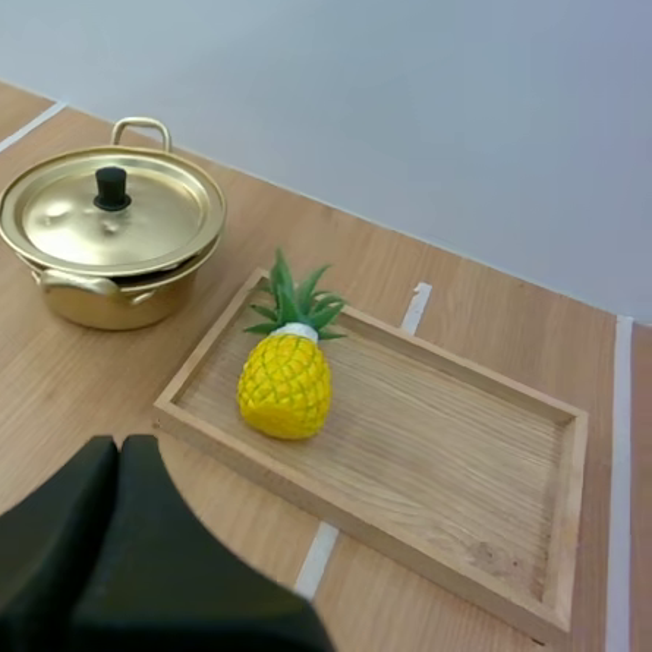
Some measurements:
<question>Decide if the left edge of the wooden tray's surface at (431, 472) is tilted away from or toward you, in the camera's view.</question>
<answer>toward</answer>
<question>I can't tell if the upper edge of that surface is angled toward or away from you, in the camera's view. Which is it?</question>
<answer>away</answer>
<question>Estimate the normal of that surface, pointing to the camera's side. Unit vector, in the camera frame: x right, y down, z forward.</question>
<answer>[0.24, -0.64, -0.73]</answer>
